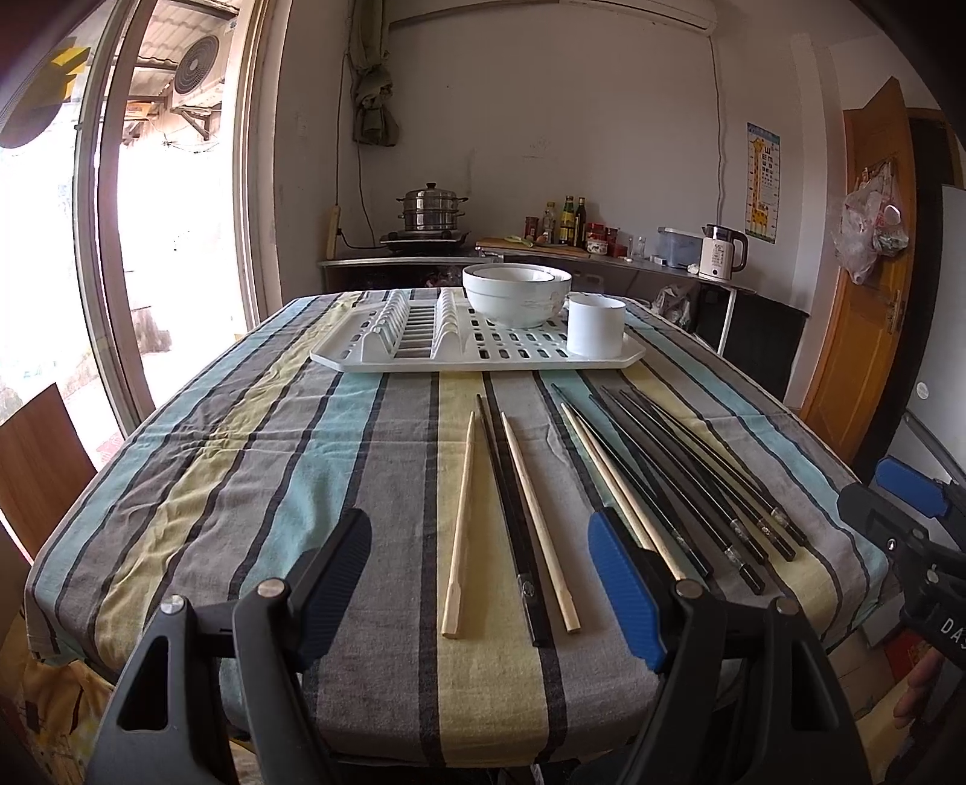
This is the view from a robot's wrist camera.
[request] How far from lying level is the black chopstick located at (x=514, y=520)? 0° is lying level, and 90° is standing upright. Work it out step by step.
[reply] Ends: upper (x=485, y=392); lower (x=543, y=647)
Axis, lower to upper (right, down, forward): x=-0.10, y=-0.45, z=0.89
Up: x=0.04, y=-0.89, z=-0.46
Result: 1°
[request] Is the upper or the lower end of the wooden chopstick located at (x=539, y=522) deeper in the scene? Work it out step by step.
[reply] Ends: lower (x=574, y=631); upper (x=501, y=411)
Axis, upper to lower (right, down, forward): x=0.13, y=0.45, z=-0.88
Result: The upper end
